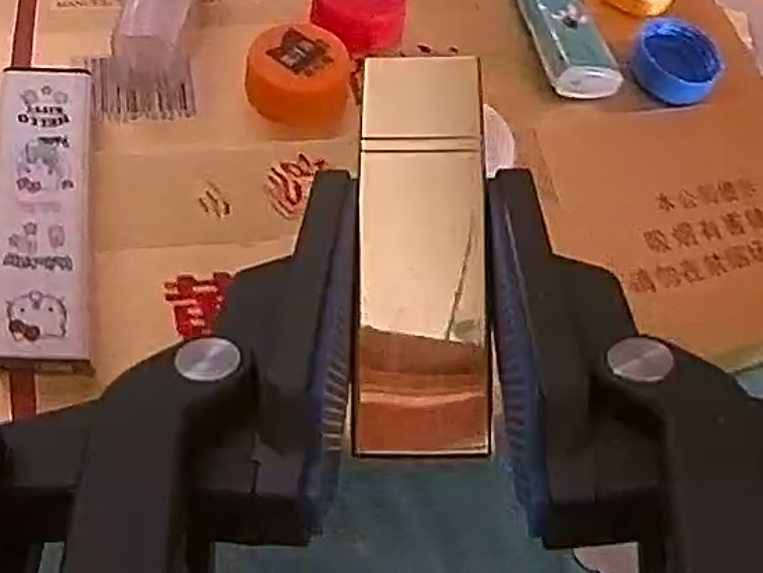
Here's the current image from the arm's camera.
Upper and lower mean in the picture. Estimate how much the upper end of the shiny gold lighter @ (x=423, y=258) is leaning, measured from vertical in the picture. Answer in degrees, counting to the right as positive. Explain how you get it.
Ends: upper (x=413, y=58); lower (x=433, y=457)
Result: -3
